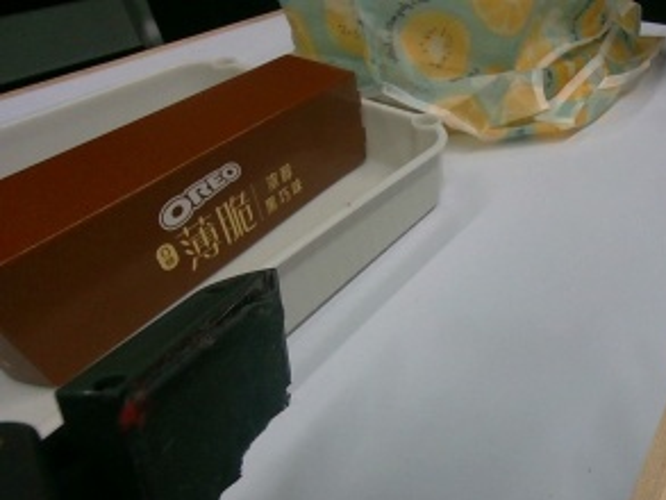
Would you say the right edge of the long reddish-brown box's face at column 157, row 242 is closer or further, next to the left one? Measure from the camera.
further

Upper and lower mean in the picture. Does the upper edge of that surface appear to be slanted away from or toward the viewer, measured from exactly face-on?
toward the viewer

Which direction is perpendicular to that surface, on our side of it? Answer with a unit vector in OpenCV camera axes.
x=0.74, y=0.31, z=-0.60

